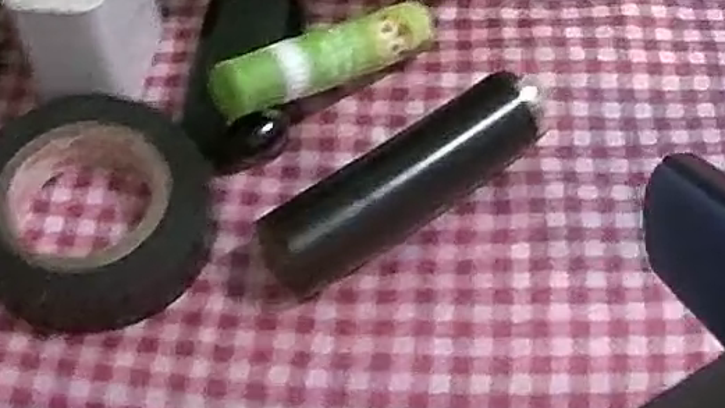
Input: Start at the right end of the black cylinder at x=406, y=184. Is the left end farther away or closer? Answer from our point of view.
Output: closer
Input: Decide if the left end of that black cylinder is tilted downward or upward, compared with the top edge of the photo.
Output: downward
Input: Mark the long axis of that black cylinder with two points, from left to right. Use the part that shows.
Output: x=267, y=272 and x=542, y=92
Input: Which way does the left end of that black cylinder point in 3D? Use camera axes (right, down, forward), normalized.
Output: (-0.80, 0.52, -0.29)
